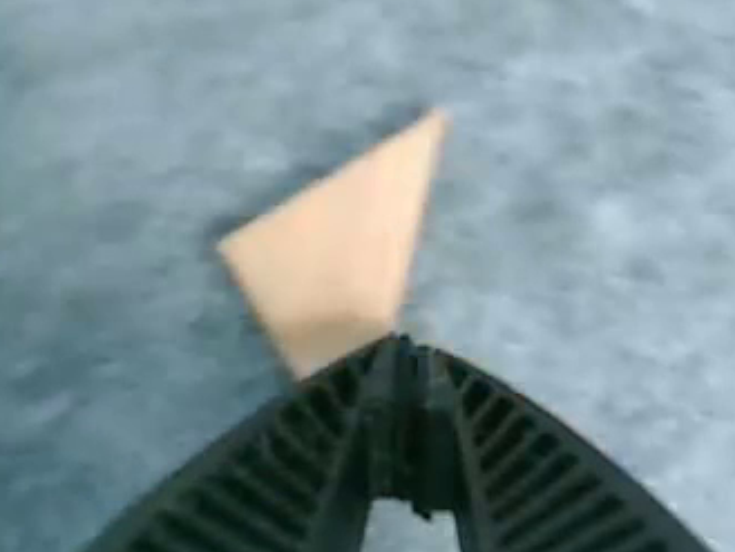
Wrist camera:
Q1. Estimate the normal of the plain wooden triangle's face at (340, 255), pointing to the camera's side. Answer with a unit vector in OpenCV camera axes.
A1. x=-0.03, y=-0.04, z=-1.00

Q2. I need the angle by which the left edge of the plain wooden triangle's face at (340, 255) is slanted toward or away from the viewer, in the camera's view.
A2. 3 degrees away

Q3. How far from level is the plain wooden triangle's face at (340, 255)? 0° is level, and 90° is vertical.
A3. 3 degrees

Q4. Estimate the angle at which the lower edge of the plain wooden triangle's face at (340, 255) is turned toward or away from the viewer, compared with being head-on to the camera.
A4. 3 degrees toward

